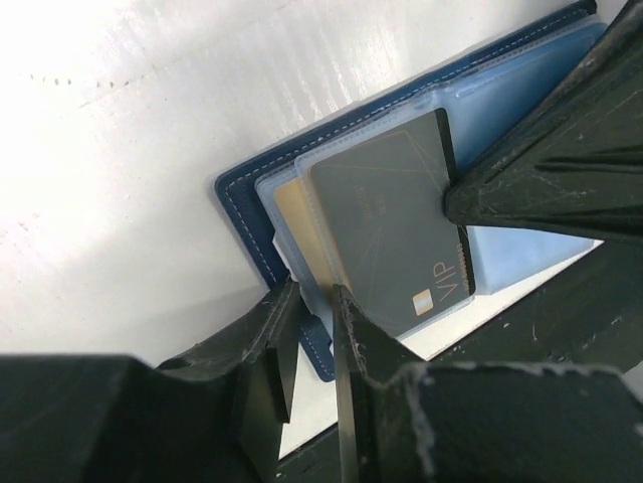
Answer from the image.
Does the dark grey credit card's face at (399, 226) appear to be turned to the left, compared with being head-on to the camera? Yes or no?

no

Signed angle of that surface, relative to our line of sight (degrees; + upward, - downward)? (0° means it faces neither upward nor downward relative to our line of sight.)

-23

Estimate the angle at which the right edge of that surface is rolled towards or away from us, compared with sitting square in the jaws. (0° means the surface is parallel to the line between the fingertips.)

away by 17°

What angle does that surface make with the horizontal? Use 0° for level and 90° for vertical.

5°

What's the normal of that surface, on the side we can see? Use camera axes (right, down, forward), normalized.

[0.26, 0.38, -0.89]

